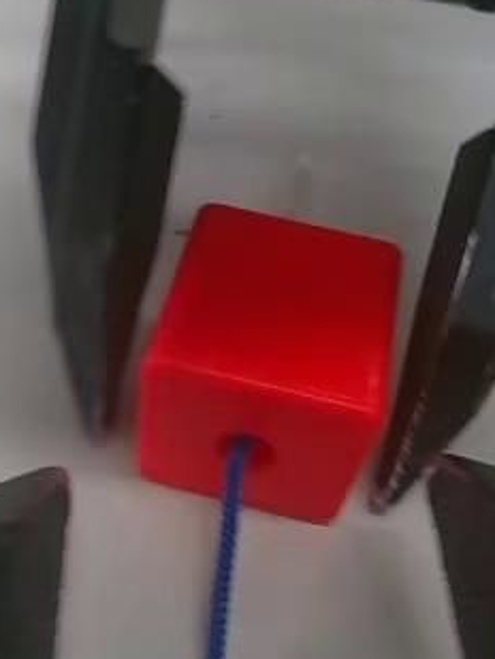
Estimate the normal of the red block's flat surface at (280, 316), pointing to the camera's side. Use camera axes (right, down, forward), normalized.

[0.09, -0.67, -0.74]

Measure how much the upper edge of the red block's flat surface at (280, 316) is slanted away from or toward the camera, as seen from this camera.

43 deg away.

